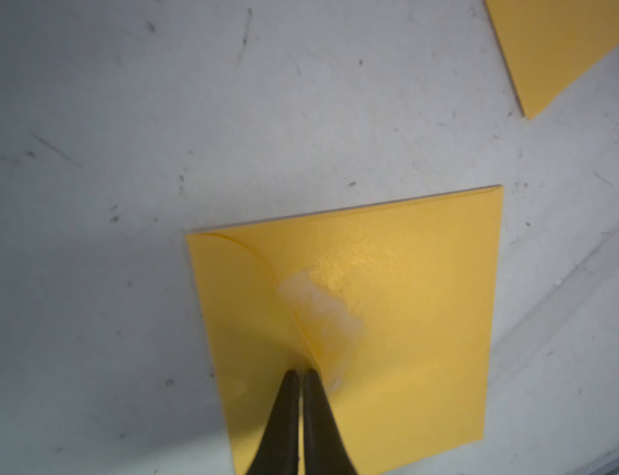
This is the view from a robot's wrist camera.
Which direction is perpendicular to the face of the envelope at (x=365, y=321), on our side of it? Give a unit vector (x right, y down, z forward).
[0.21, 0.26, -0.94]
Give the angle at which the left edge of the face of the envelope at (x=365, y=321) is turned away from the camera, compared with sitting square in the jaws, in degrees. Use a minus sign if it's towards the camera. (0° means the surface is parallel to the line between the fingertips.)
-11
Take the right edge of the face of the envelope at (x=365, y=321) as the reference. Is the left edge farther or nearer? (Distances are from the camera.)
nearer
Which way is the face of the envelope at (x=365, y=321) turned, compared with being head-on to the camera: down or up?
down
